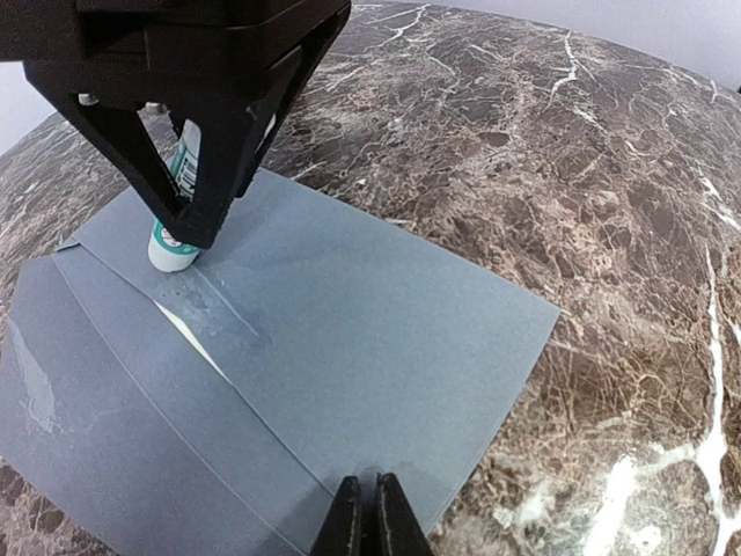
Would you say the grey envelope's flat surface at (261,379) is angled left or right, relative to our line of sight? left
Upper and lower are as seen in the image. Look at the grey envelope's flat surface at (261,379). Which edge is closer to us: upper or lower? the lower edge
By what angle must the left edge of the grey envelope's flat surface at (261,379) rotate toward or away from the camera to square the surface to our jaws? turn it toward the camera by 4 deg
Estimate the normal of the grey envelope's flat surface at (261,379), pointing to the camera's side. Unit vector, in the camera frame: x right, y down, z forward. [-0.08, -0.61, -0.79]
